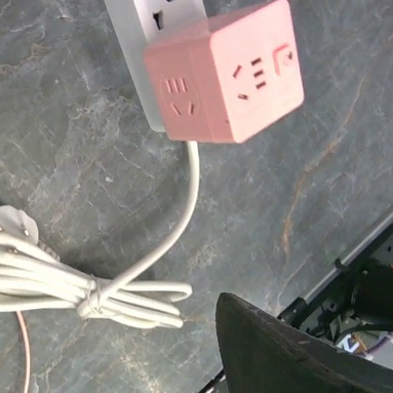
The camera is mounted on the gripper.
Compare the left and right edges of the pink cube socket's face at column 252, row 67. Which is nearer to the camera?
Left.
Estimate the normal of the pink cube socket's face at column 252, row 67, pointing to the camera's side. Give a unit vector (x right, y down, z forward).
(0.65, 0.16, -0.75)
